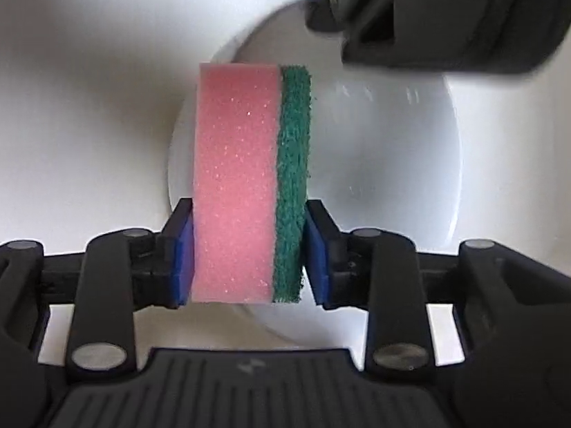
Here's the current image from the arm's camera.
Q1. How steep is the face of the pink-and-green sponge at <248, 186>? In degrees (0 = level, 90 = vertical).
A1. 34°

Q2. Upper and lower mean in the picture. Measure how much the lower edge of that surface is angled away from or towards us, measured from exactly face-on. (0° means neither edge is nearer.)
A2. 1° away

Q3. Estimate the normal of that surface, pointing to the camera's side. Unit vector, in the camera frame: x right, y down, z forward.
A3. x=0.08, y=0.08, z=-0.99

